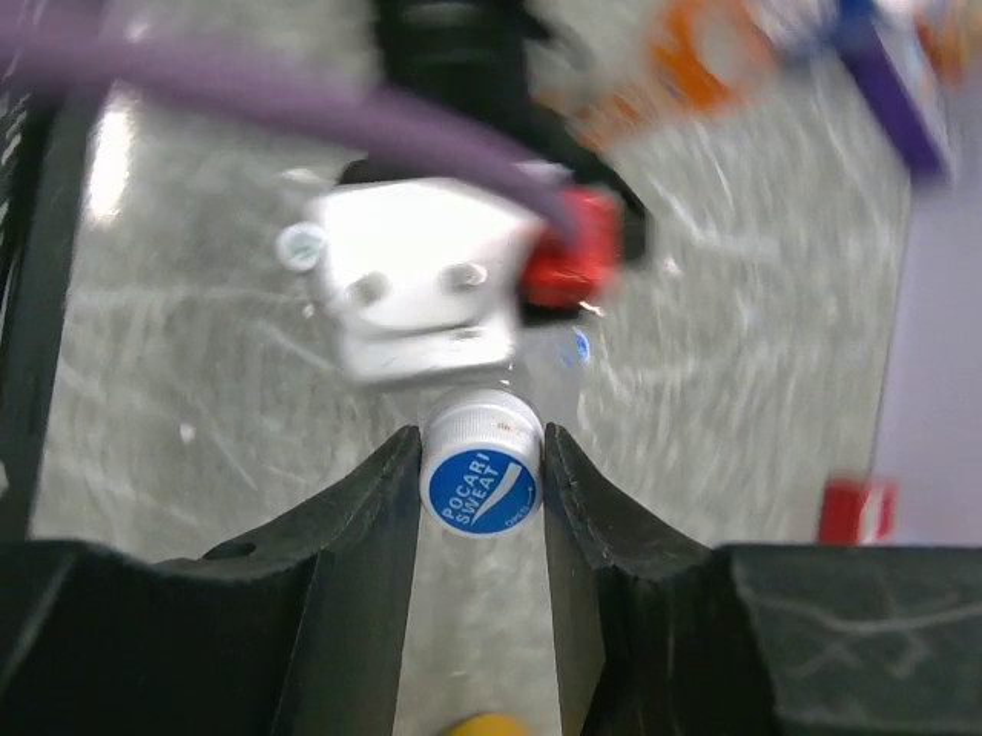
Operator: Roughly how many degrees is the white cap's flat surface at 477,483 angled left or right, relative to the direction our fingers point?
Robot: 3° right
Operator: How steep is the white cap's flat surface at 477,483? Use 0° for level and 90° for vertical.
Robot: 29°
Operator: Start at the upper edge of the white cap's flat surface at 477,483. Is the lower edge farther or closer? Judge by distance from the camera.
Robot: Farther
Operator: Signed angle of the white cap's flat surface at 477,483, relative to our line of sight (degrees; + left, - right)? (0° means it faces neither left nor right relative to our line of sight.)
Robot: -1
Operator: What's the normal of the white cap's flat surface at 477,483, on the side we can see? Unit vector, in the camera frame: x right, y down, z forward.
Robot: [0.02, 0.43, -0.90]
